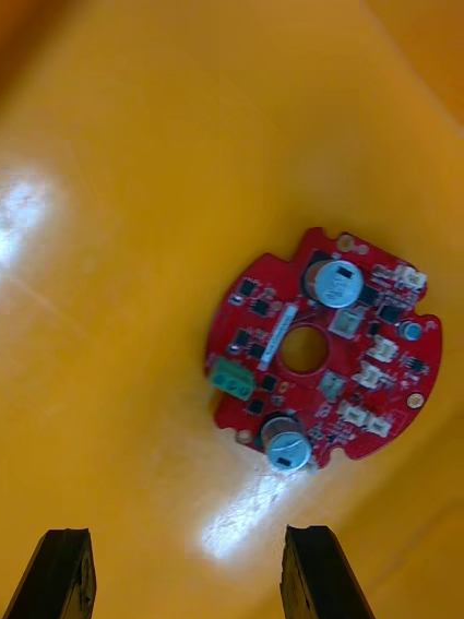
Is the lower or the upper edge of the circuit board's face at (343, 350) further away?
Lower
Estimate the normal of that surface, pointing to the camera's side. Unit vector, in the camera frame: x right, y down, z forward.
[0.07, 0.13, -0.99]
